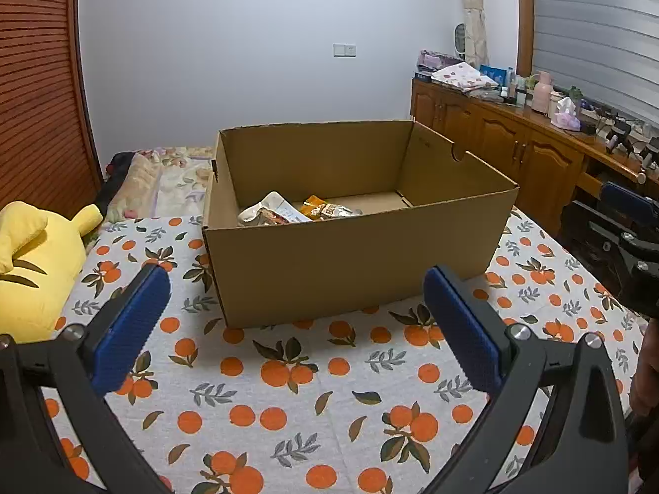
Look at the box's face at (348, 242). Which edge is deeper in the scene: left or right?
right
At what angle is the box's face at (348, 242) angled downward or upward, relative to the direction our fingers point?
14° down
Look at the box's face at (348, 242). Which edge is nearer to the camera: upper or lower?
upper
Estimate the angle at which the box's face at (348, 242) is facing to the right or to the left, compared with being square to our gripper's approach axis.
11° right
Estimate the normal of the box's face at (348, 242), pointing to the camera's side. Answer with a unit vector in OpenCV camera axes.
x=0.27, y=0.65, z=-0.70
